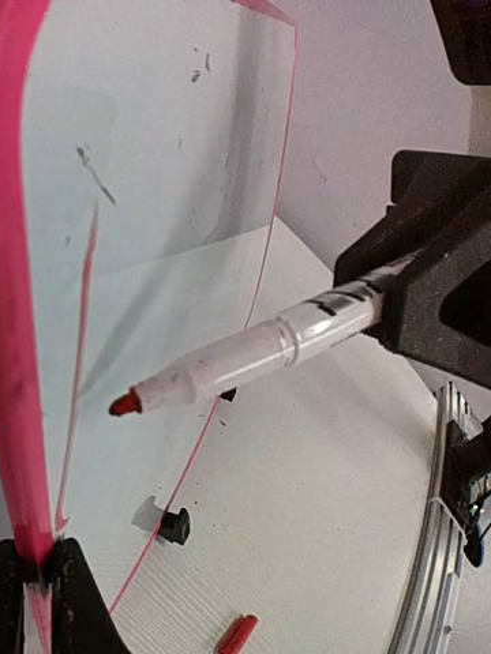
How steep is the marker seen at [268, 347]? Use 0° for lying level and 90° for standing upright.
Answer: 27°
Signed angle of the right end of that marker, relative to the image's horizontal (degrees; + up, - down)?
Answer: 25
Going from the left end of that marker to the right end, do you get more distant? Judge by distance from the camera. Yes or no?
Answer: Yes
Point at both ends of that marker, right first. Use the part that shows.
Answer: [422, 269] and [110, 414]
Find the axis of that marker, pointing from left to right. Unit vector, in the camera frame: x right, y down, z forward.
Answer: x=0.81, y=-0.34, z=0.47
